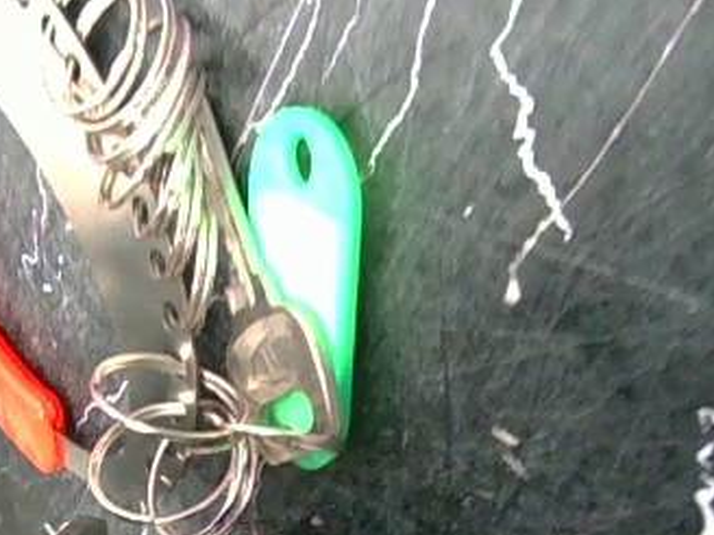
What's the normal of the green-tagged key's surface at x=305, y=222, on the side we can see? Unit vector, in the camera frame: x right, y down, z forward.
x=-0.67, y=0.21, z=-0.71
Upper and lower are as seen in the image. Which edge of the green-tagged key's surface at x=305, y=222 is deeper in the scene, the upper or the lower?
Lower
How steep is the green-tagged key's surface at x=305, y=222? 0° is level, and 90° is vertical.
2 degrees
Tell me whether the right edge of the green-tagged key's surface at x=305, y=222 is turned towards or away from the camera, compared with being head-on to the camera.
Towards
